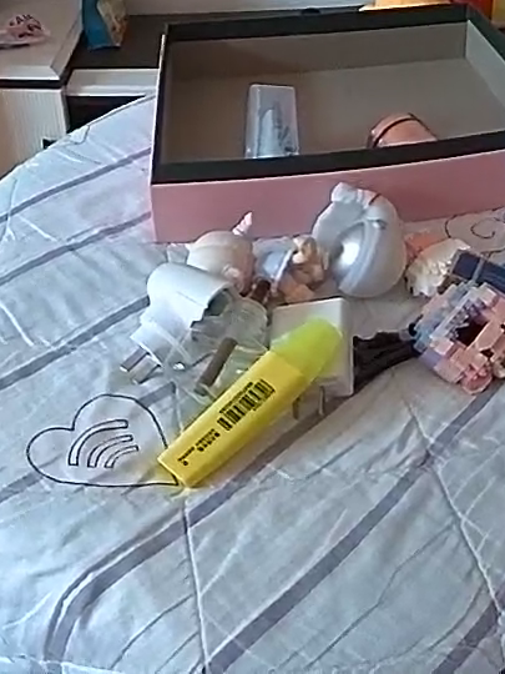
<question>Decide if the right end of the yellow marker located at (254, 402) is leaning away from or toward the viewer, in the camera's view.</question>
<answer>away</answer>
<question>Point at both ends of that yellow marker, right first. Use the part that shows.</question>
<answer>(331, 323) and (172, 476)</answer>
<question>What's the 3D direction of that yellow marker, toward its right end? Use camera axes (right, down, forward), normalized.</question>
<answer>[0.68, -0.71, 0.20]</answer>
